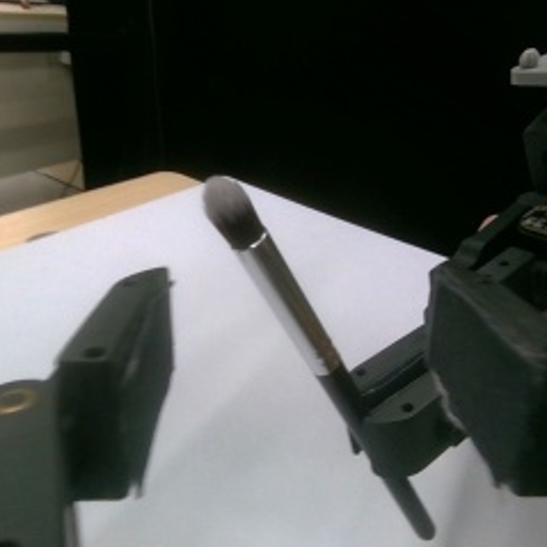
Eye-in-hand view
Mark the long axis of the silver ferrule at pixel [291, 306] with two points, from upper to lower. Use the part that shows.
[252, 241] and [332, 373]
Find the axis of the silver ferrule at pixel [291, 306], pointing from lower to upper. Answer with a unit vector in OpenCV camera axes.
[-0.42, -0.69, -0.59]
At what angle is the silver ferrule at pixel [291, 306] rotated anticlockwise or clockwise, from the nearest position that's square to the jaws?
28° anticlockwise
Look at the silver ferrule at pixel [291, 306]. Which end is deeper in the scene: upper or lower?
the lower end
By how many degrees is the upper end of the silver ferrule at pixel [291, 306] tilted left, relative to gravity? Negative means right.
32
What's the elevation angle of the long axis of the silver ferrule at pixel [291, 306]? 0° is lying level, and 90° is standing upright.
55°
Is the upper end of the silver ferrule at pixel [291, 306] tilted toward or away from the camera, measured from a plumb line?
toward the camera
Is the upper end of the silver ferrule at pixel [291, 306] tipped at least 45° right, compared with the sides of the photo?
no
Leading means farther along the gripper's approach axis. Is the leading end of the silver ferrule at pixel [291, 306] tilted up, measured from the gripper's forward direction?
no
